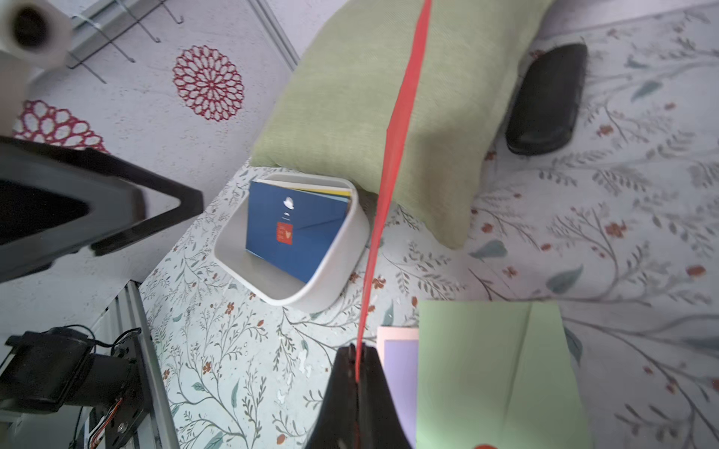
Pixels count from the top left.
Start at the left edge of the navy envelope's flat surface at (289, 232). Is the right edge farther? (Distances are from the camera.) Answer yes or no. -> no
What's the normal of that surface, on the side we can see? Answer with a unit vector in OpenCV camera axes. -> [-0.61, 0.00, -0.79]
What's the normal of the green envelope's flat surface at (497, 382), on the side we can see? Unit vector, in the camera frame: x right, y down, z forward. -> [-0.45, -0.55, -0.70]
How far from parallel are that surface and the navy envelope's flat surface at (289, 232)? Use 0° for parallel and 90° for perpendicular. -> 34°
